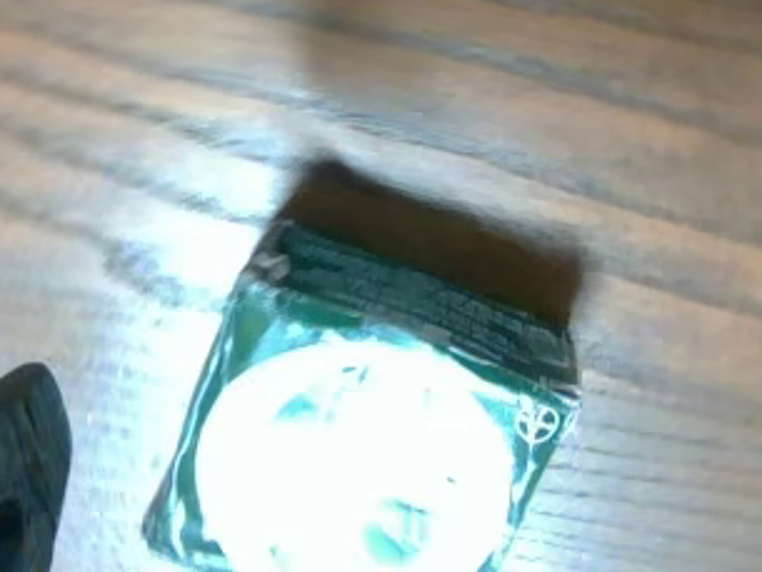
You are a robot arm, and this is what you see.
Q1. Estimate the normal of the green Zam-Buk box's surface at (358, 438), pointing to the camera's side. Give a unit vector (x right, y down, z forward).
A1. (-0.07, 0.32, -0.94)

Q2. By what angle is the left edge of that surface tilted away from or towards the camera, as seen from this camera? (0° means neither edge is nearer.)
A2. 6 deg away

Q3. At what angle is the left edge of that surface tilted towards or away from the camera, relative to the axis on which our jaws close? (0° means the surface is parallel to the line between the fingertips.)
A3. 1 deg away

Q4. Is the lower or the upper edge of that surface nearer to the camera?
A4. upper

